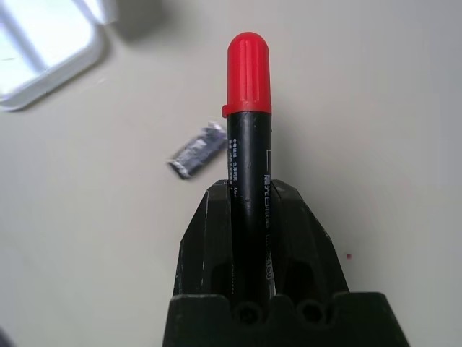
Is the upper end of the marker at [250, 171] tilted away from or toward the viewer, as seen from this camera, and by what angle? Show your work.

Ends: upper [245, 32]; lower [254, 308]
Axis, lower to upper (right, down, forward): [-0.03, -1.00, 0.02]
Result: away from the viewer by 2°

